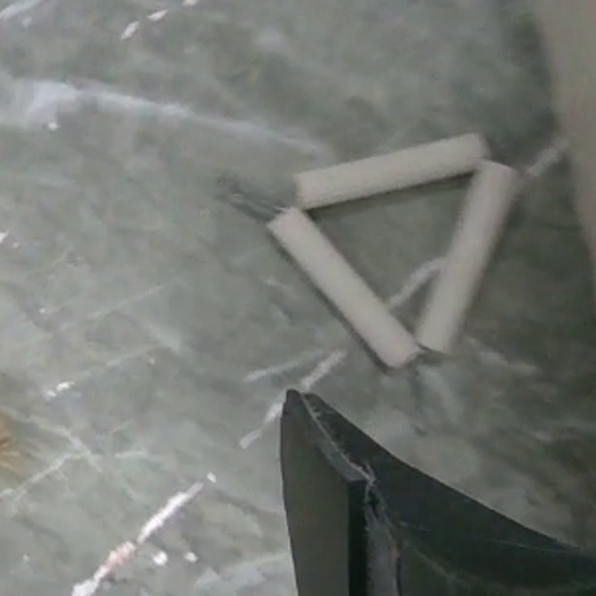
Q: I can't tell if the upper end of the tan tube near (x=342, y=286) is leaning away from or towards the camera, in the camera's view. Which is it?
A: Towards the camera.
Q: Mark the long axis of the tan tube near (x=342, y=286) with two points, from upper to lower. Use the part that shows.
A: (x=279, y=213) and (x=406, y=361)
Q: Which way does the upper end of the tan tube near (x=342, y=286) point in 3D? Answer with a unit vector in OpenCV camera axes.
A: x=-0.64, y=-0.75, z=-0.14
